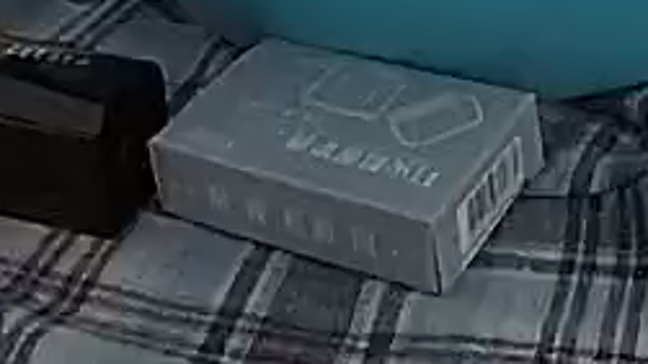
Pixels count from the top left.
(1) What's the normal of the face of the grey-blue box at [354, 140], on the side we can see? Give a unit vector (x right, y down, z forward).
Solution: x=-0.10, y=-0.78, z=-0.62
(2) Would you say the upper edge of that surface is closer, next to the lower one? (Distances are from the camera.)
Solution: No.
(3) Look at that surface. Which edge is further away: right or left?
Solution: Left.
